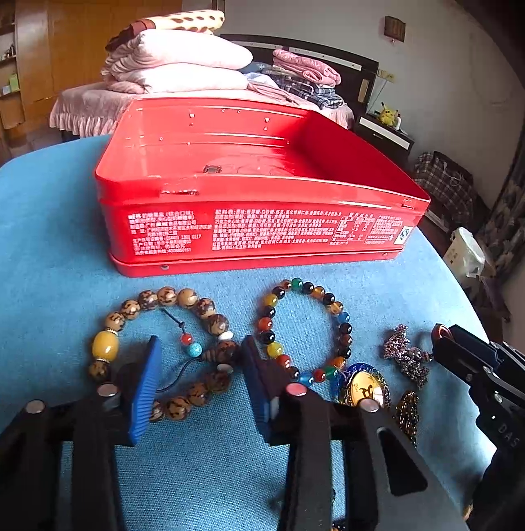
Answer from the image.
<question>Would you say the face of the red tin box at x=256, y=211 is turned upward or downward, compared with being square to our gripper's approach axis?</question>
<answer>down</answer>
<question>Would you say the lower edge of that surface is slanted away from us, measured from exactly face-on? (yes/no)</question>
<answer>yes</answer>
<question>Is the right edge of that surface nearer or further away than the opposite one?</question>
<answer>further away</answer>
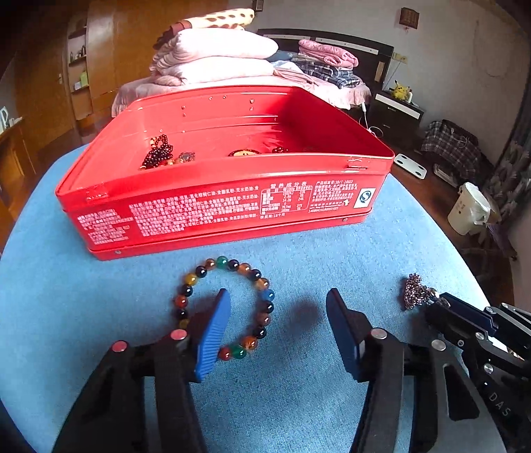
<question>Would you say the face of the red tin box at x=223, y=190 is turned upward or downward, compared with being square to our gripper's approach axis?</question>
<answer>down</answer>
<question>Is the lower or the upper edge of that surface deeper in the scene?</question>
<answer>lower</answer>
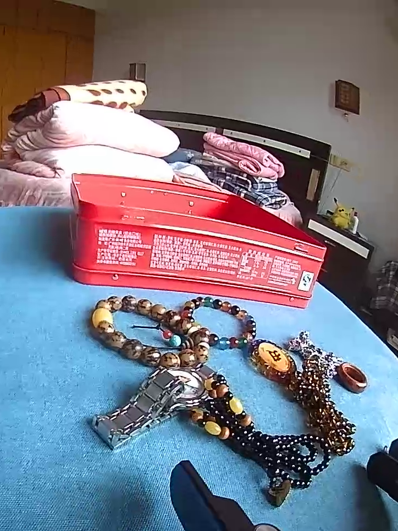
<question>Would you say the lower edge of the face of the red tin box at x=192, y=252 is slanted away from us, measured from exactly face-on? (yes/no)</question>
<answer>yes</answer>
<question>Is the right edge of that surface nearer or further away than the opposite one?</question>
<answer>further away</answer>
